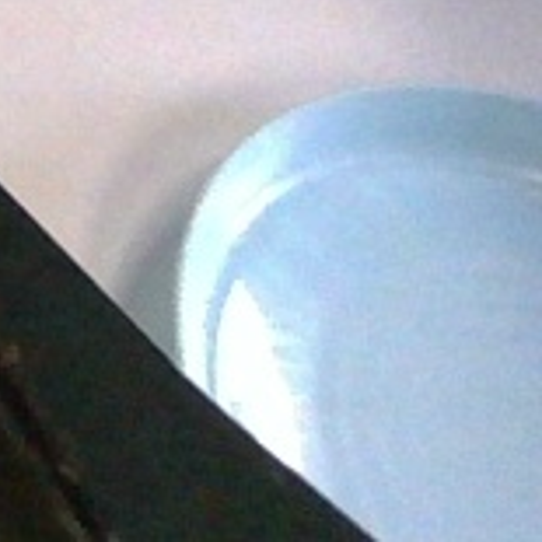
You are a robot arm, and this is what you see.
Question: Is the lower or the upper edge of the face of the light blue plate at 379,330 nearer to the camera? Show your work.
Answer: Normal (right, down, forward): [0.44, -0.47, -0.77]
Result: The lower edge.

